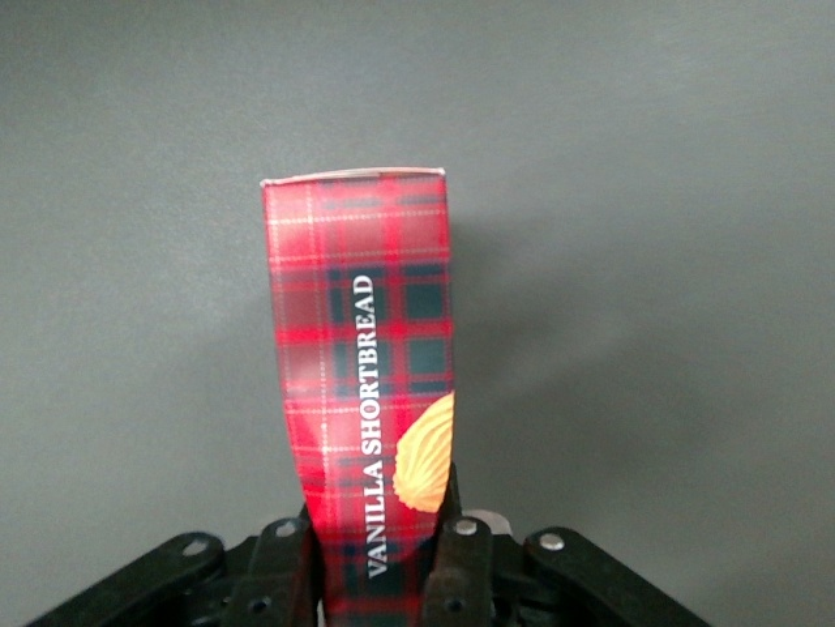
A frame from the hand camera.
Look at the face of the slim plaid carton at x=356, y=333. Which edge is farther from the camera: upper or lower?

lower

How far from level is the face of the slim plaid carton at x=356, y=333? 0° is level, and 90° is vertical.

2 deg

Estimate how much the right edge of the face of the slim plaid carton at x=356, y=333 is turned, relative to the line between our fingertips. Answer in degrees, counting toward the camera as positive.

-3

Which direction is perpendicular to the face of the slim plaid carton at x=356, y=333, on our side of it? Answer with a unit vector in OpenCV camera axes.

x=0.05, y=0.15, z=-0.99

